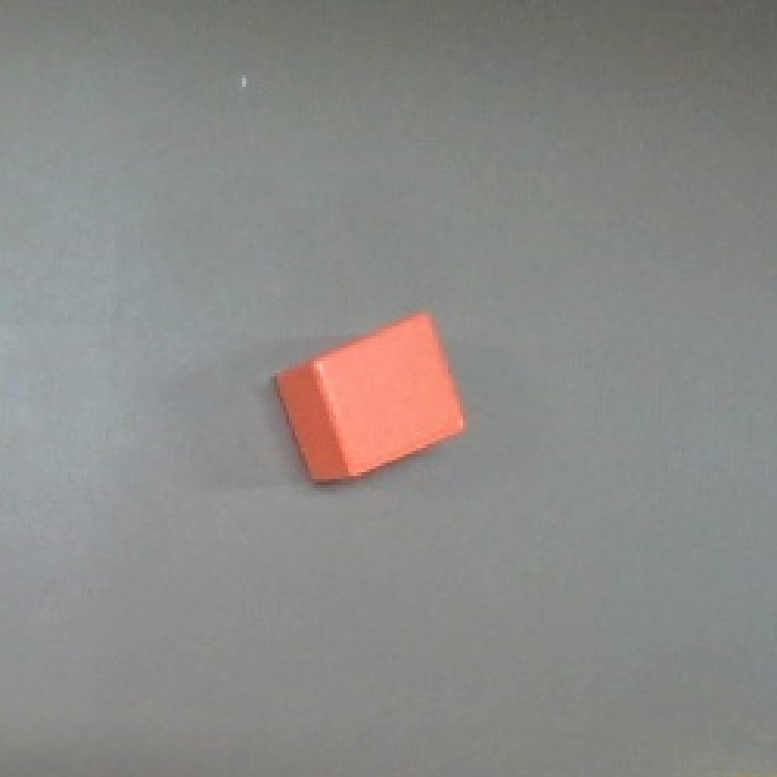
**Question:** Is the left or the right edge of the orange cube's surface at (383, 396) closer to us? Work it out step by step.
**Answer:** Normal (right, down, forward): x=0.38, y=-0.06, z=-0.92
Result: left

